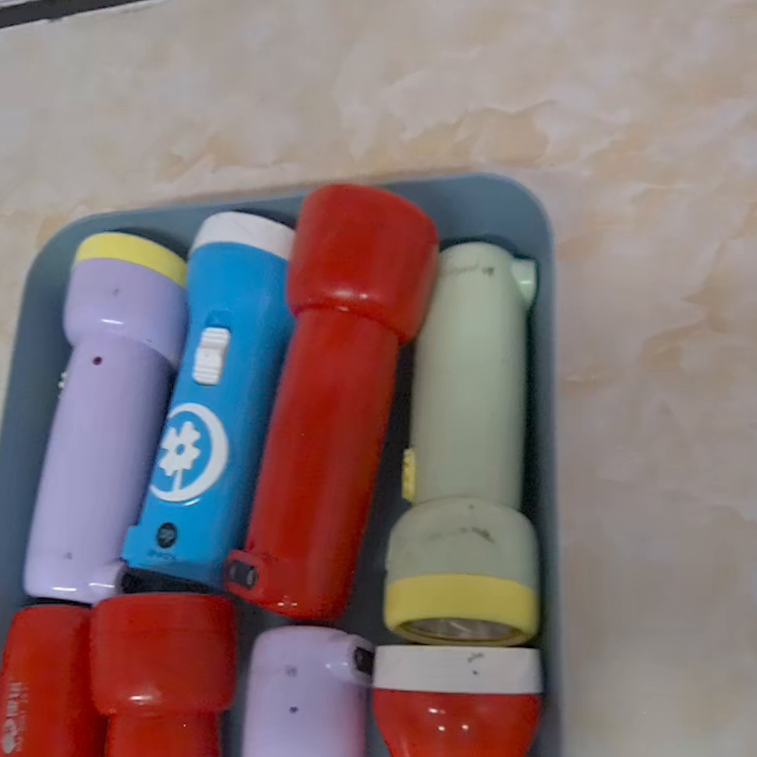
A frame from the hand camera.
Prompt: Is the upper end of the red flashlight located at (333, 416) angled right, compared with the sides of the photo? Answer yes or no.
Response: yes

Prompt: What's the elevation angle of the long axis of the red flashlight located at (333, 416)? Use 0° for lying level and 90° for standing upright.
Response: 9°

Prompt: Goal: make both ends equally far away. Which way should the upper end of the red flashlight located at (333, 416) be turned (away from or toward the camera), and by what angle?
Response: turn it toward the camera by 14°

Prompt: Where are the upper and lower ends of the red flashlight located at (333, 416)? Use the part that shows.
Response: (386, 192) and (285, 618)

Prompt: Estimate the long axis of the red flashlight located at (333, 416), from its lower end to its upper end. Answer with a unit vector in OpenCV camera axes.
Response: (0.24, -0.93, 0.28)

